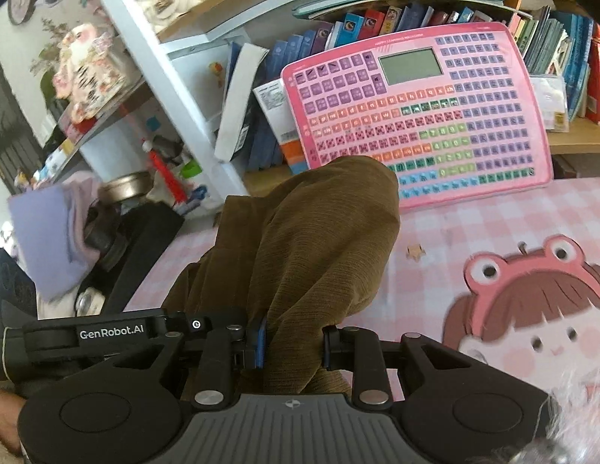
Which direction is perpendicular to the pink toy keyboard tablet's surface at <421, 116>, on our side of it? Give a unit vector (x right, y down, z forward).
(-0.32, 0.26, -0.91)

